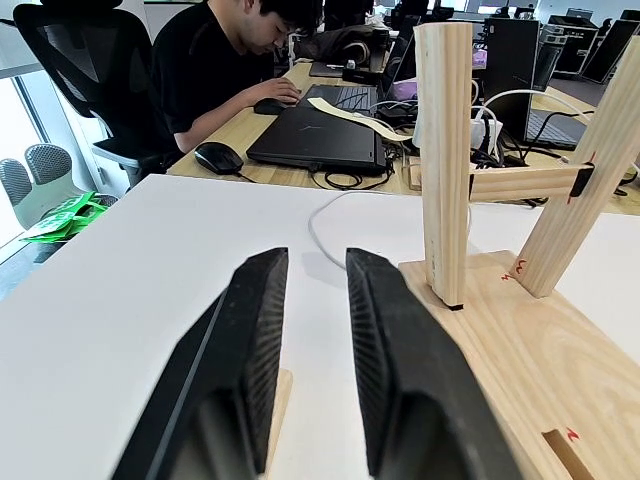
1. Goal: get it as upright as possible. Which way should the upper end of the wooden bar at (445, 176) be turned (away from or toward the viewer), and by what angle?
turn it toward the viewer by 4 deg
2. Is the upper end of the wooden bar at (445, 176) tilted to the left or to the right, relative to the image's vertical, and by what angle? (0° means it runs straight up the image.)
0 deg
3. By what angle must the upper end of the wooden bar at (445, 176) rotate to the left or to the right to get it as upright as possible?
turn it right by 16 deg
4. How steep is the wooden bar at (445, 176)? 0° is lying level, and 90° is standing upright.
74 deg
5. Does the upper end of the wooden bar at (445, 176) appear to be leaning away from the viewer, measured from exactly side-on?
no
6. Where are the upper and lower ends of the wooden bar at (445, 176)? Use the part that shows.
(444, 19) and (445, 307)
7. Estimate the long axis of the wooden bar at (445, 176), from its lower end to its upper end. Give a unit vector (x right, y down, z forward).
x=-0.20, y=-0.87, z=-0.44
